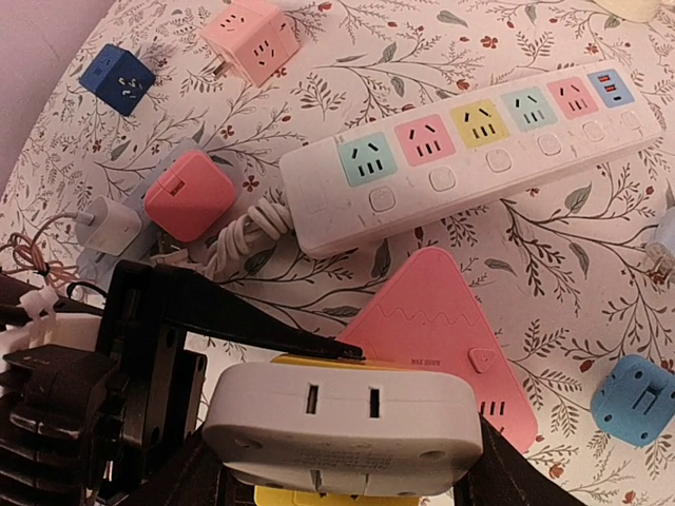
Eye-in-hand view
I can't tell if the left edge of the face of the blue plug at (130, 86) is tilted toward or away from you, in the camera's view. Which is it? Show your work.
Normal (right, down, forward): (0.79, 0.53, -0.29)
Result: Toward
